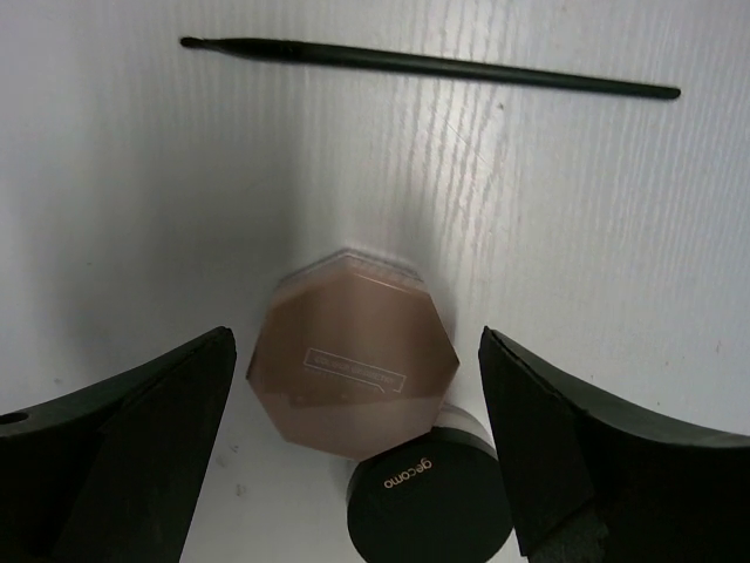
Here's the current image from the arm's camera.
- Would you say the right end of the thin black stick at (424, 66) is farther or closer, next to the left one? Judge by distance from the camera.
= Farther.
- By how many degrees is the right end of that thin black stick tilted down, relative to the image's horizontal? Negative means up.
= 6
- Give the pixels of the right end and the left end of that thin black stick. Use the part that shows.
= (679, 95) and (180, 40)
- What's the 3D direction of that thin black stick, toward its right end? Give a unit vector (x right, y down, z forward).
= x=0.99, y=0.07, z=0.08
